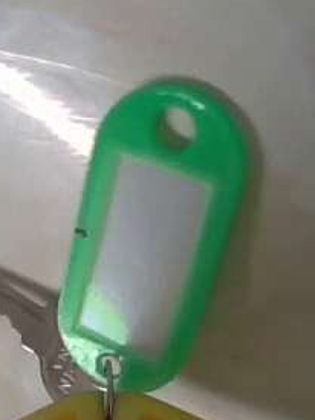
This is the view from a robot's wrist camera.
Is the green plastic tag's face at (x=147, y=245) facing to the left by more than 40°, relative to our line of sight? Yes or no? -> no
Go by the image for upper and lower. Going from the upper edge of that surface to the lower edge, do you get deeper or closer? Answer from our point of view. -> deeper
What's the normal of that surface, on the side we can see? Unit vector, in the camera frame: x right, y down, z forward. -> (-0.35, 0.34, -0.87)
